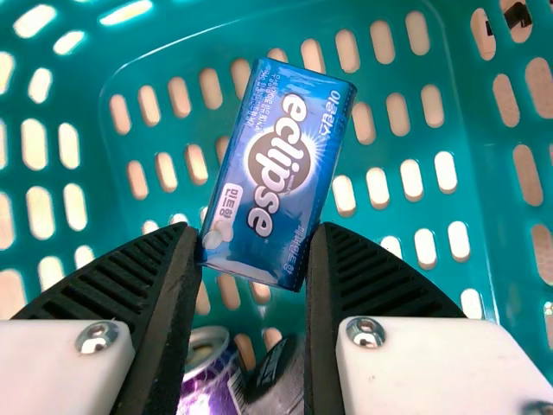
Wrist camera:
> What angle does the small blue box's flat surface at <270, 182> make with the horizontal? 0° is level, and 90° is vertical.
9 degrees
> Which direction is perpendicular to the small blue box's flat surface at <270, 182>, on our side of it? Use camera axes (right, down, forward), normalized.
[0.01, -0.01, -1.00]
